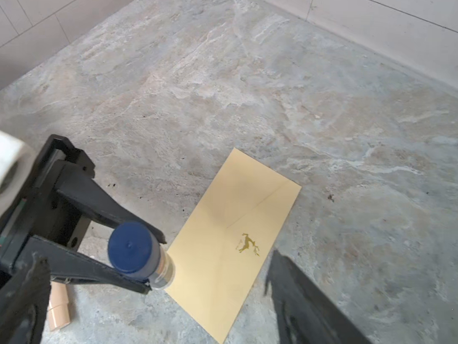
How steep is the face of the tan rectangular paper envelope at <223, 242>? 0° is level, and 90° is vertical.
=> 1°
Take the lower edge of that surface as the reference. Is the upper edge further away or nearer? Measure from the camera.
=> further away
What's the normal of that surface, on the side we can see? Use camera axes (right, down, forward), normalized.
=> x=0.05, y=-0.40, z=-0.91
